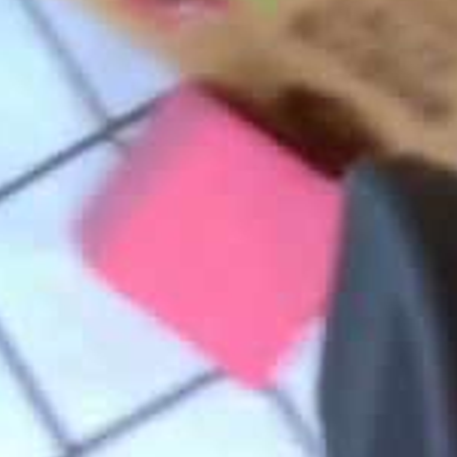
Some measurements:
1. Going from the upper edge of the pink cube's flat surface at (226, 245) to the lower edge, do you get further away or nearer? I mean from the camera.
Further away
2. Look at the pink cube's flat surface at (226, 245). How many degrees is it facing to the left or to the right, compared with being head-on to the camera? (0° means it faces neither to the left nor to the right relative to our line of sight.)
To the right by 8°
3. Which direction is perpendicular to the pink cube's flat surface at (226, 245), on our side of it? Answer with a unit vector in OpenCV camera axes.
x=0.13, y=0.22, z=-0.97
